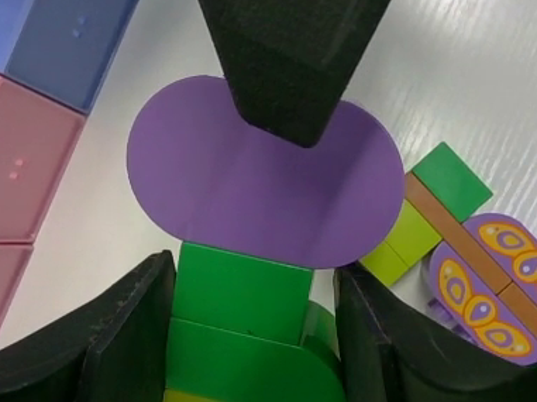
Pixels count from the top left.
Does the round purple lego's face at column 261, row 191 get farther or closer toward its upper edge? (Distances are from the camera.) Closer.
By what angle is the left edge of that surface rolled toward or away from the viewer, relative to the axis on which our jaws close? Away from the viewer by 8 degrees.
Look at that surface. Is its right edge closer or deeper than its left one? Closer.
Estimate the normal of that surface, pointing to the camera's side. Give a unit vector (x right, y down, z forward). (-0.15, 0.16, -0.98)
